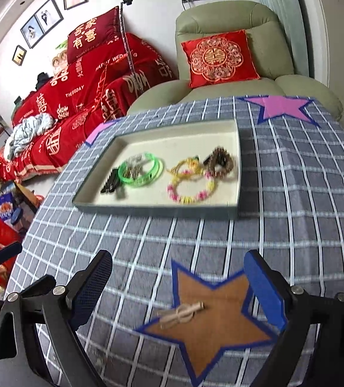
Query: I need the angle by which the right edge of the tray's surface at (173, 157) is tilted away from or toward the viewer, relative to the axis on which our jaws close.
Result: 17° toward the viewer.
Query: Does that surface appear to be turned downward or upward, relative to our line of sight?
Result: Upward.
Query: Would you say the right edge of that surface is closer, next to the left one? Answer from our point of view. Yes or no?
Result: Yes.
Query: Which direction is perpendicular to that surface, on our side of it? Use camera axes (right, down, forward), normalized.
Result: x=-0.31, y=-0.63, z=-0.72
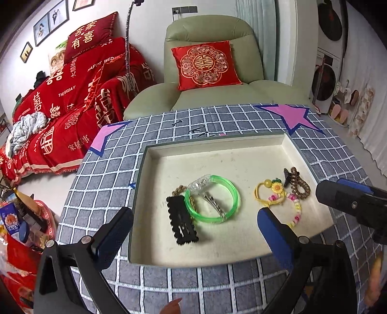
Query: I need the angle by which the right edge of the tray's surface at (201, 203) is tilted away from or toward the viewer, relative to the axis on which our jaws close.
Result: 6° toward the viewer.
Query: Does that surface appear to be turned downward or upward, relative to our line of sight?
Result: Upward.
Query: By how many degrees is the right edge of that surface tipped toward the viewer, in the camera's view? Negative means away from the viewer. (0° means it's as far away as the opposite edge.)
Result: 3
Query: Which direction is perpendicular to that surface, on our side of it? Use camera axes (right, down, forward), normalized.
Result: x=-0.10, y=-0.70, z=-0.71
